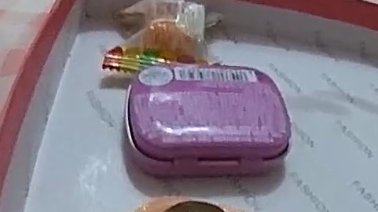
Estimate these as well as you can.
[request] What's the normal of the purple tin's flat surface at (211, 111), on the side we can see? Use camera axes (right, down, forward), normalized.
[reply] x=0.12, y=-0.72, z=-0.68
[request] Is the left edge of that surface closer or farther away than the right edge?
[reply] closer
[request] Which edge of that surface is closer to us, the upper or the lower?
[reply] lower
